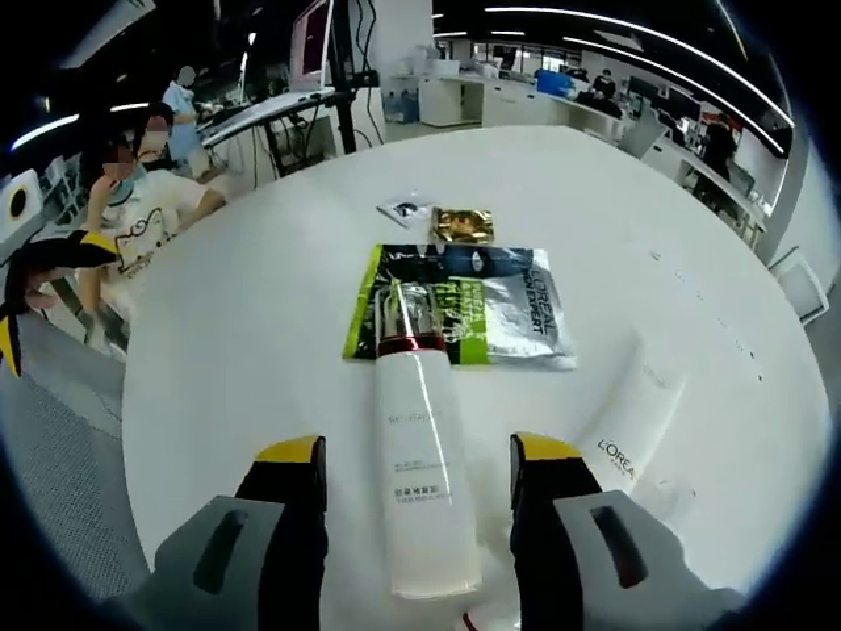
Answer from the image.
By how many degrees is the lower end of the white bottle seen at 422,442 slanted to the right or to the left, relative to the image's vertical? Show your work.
Ends: lower 443,596; upper 403,283
Result: to the right by 7 degrees
